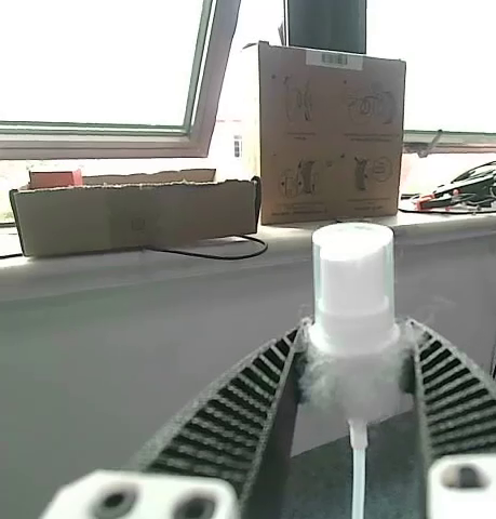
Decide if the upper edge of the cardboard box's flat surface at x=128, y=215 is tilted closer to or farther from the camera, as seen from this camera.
Closer
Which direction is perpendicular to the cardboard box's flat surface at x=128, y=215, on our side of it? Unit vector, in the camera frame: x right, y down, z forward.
x=0.31, y=0.32, z=-0.90
